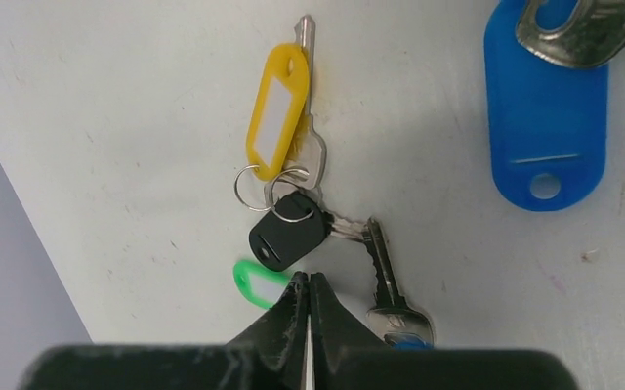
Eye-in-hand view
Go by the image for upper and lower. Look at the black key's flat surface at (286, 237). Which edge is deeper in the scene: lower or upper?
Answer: Lower
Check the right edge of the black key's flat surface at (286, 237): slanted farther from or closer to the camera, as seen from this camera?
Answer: Closer
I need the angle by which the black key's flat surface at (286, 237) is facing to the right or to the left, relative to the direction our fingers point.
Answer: 38 degrees left
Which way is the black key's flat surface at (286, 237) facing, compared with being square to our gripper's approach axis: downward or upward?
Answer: Up
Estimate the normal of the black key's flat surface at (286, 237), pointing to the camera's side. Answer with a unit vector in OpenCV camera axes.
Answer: [-0.60, 0.36, -0.72]
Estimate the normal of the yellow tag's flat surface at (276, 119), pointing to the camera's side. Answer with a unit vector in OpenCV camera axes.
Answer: [-0.71, 0.20, -0.68]
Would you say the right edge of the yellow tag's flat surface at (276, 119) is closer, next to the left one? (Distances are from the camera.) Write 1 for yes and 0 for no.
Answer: 1
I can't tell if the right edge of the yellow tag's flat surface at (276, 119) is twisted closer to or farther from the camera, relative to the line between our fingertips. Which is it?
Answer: Closer
